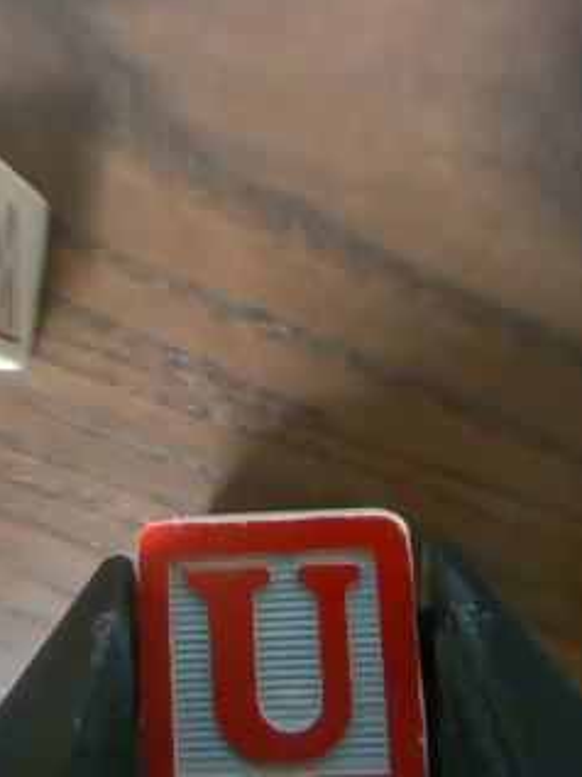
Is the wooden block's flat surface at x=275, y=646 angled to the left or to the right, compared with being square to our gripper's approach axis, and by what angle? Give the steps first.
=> Normal (right, down, forward): [-0.01, -0.22, -0.98]
Fingers: [-0.03, -0.48, 0.88]
Result: to the left by 3°
